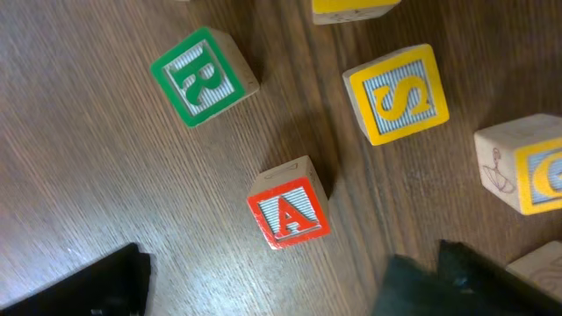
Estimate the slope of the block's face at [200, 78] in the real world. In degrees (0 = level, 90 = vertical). 0 degrees
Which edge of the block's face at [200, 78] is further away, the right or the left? left
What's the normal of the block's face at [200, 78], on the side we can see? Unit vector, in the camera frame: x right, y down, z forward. [-0.11, 0.31, -0.95]
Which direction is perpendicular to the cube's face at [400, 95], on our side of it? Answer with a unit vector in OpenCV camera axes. [-0.11, 0.30, -0.95]
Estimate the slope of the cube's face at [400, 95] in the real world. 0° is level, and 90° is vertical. 0 degrees
